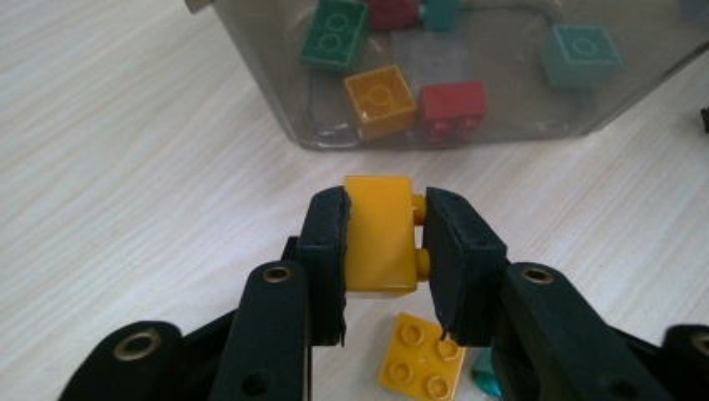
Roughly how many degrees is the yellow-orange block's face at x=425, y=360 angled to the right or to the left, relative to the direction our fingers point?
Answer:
to the left by 6°
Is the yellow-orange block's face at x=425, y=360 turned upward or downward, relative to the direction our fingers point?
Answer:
upward
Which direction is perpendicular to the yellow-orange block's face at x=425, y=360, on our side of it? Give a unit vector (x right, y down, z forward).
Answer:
(-0.07, -0.37, -0.93)
